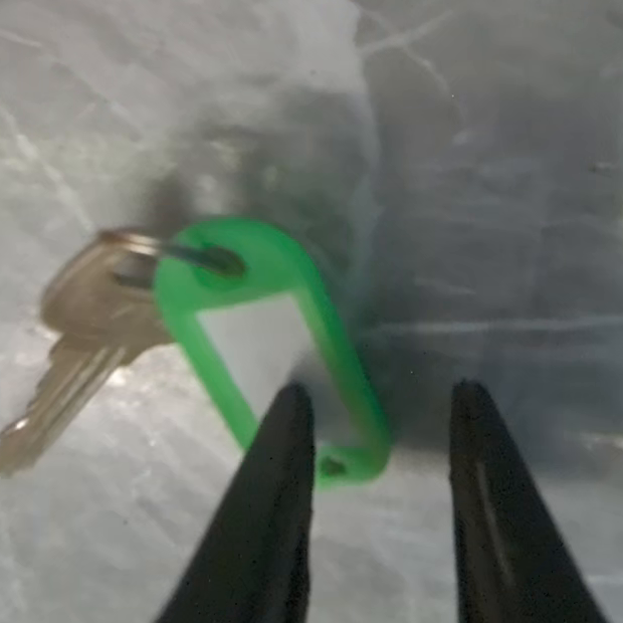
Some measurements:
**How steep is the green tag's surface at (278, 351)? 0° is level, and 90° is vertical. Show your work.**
Normal (right, down, forward): x=-0.18, y=0.49, z=-0.85
Up: x=-0.19, y=0.47, z=-0.86
Result: 1 deg.

